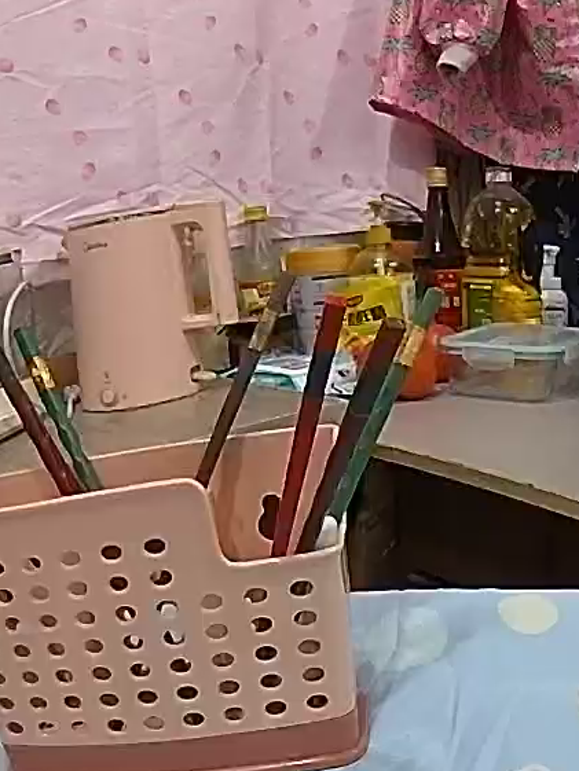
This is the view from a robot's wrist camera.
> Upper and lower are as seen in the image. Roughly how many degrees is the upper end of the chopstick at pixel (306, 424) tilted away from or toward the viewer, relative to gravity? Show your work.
Ends: upper (338, 295); lower (277, 555)
Axis, lower to upper (right, down, forward): [0.16, -0.81, -0.57]
Up: [-0.13, -0.97, -0.20]
Result: toward by 24 deg
